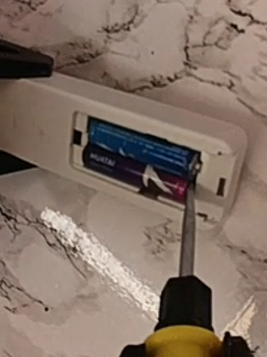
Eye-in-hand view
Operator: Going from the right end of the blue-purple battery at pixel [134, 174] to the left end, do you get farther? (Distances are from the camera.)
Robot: yes
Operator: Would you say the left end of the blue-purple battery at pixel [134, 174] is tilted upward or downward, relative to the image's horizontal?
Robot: upward
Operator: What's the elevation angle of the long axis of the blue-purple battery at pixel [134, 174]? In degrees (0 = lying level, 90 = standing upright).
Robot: 5°
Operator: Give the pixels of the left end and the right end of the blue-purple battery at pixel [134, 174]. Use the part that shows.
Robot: [81, 153] and [186, 193]
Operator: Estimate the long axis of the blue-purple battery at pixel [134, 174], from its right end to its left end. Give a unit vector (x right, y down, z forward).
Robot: (-0.88, -0.33, 0.35)
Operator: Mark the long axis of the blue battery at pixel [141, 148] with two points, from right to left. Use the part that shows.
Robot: [198, 167] and [85, 129]
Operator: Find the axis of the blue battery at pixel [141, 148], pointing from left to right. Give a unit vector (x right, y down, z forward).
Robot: (0.88, 0.32, -0.35)
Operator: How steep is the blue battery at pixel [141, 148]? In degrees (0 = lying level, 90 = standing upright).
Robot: 4°
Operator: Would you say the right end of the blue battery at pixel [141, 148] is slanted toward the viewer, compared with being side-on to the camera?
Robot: yes
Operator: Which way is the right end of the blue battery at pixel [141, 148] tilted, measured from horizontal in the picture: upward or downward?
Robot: downward
